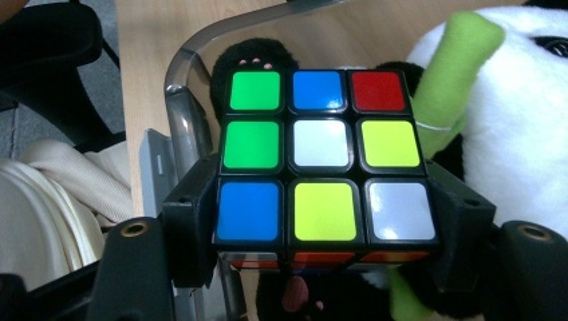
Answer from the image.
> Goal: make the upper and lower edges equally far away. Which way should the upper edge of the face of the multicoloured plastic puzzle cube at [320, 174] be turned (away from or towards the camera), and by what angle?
Turn it towards the camera by 21 degrees.
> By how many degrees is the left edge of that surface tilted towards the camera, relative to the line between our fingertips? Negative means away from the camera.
-3
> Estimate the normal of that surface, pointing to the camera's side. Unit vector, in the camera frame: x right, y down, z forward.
[-0.04, -0.41, -0.91]
